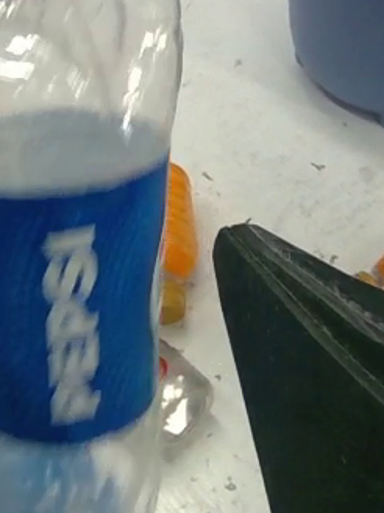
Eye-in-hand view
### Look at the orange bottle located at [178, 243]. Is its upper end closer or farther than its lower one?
farther

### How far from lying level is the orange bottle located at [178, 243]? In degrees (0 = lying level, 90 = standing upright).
16°

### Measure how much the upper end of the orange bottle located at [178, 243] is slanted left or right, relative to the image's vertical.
right by 3°

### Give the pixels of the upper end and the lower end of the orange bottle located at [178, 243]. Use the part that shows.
[181, 164] and [174, 324]

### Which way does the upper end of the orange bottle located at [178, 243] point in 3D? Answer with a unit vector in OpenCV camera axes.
(0.05, -0.94, 0.33)

